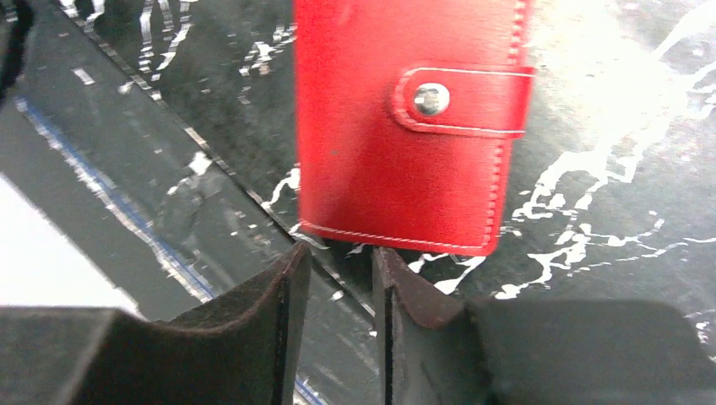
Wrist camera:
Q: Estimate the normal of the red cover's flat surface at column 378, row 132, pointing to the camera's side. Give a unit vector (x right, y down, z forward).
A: [-0.31, 0.30, -0.90]
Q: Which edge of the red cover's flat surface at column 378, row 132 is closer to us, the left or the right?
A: The right edge.
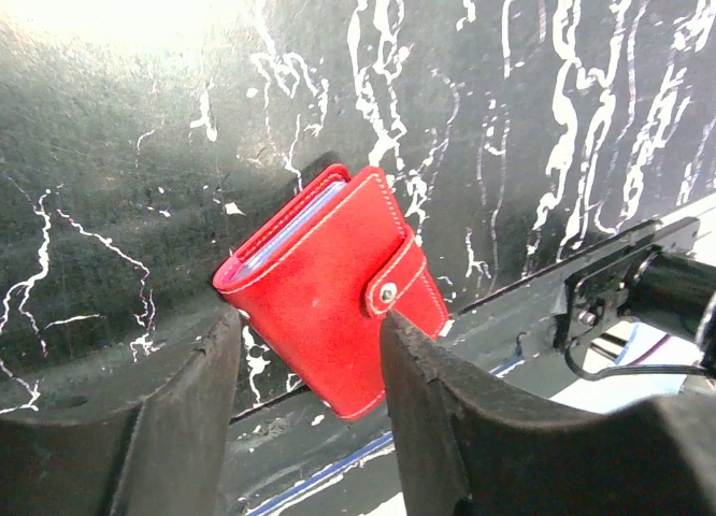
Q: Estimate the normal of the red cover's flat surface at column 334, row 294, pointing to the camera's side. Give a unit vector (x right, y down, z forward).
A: [0.58, 0.35, -0.74]
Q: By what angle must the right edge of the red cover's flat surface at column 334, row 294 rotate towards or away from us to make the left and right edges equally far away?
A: Turn it towards us by 36 degrees.
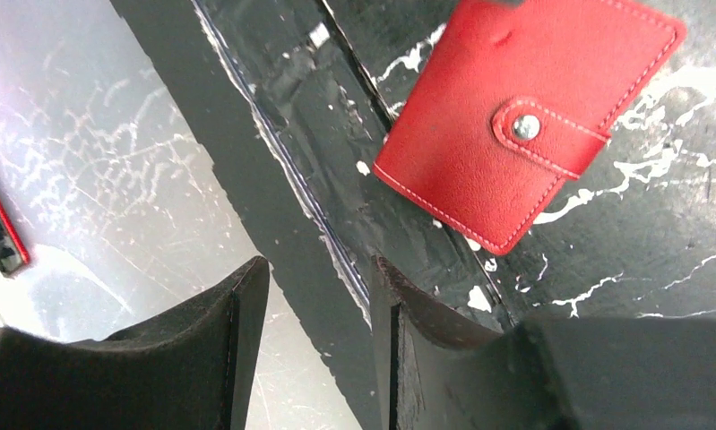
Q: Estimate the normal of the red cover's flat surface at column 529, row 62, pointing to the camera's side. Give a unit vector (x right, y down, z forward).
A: [-0.38, 0.20, -0.90]
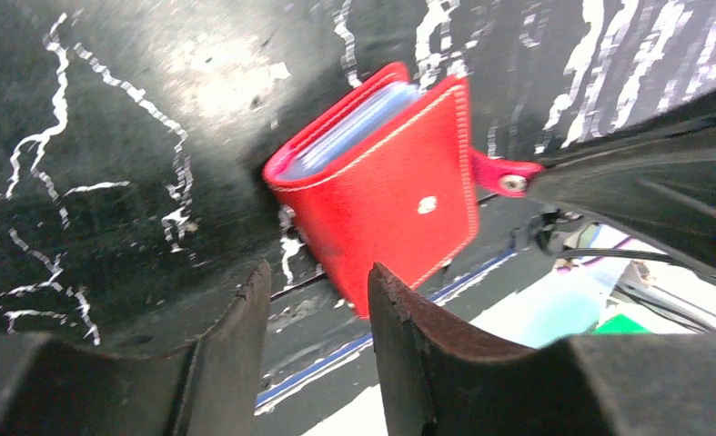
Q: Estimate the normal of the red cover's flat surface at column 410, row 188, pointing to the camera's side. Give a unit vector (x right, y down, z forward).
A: [0.56, 0.55, -0.61]
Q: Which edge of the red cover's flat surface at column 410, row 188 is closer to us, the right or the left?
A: The left edge.
